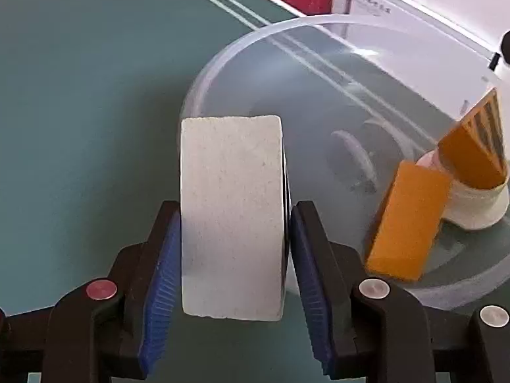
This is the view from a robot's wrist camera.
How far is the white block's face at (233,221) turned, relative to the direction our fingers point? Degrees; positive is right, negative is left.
-11
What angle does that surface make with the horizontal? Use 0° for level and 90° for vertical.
38°
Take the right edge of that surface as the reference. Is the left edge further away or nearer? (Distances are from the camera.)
further away
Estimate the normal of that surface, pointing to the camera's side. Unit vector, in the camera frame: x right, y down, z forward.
(-0.14, 0.04, -0.99)
